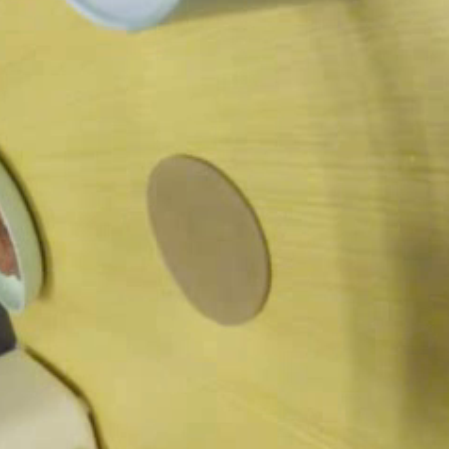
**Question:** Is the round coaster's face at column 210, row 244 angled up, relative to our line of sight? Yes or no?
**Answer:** no

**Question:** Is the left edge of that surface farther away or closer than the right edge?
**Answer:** farther away

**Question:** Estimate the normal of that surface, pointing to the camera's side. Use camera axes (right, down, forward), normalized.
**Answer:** x=-0.75, y=0.30, z=-0.59

